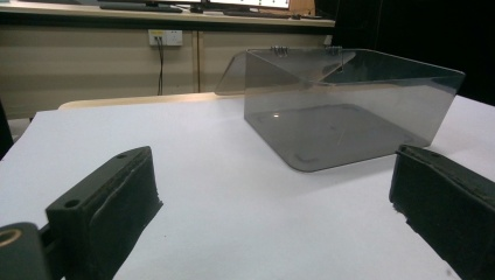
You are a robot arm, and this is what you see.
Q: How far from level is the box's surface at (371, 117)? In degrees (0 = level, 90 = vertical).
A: 89 degrees
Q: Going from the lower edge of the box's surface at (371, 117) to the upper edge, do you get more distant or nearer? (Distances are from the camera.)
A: nearer
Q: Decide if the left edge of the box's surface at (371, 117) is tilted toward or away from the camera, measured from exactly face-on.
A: toward
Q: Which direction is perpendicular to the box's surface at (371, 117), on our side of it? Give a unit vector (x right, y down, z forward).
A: x=0.37, y=0.47, z=-0.80
